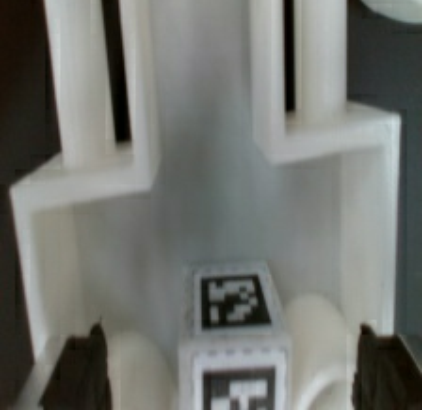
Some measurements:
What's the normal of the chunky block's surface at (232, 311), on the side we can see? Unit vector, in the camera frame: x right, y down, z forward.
x=-0.01, y=-0.95, z=-0.31
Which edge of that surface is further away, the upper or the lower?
The upper edge.
